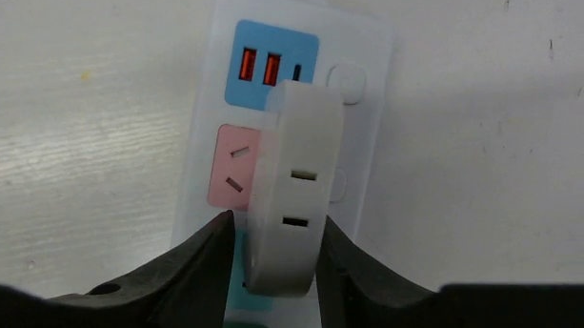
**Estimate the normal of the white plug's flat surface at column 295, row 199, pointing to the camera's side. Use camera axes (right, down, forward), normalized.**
x=0.15, y=0.15, z=-0.98

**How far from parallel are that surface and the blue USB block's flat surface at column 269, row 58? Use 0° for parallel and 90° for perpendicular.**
11 degrees

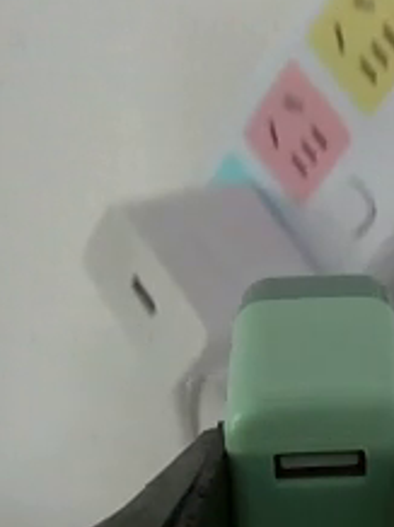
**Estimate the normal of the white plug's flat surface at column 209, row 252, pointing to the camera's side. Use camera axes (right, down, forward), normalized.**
x=0.41, y=-0.61, z=-0.68

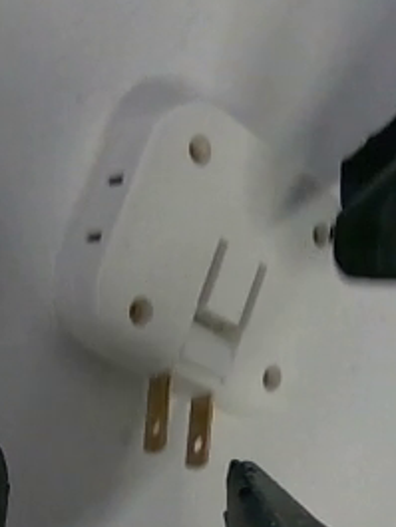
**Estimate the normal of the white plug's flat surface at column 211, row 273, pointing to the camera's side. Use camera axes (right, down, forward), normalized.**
x=0.62, y=-0.01, z=-0.78

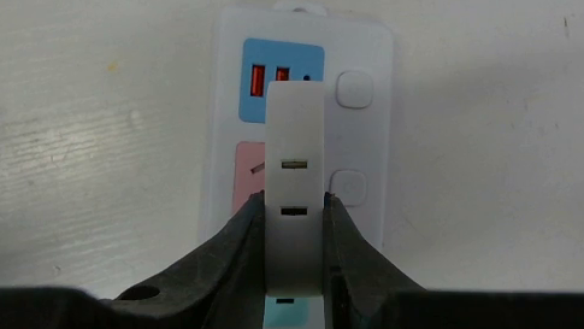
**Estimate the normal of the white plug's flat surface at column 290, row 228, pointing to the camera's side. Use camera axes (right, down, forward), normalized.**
x=0.08, y=0.08, z=-0.99

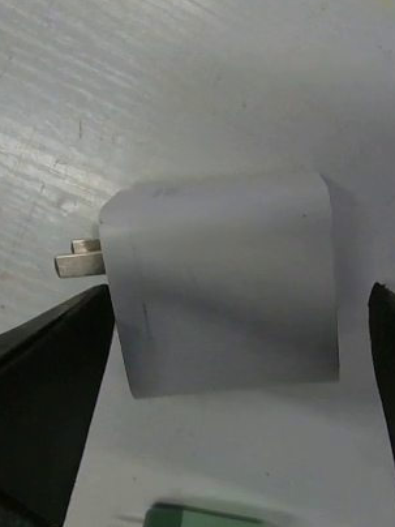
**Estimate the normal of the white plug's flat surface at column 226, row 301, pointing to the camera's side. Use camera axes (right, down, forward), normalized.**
x=-0.09, y=0.35, z=-0.93

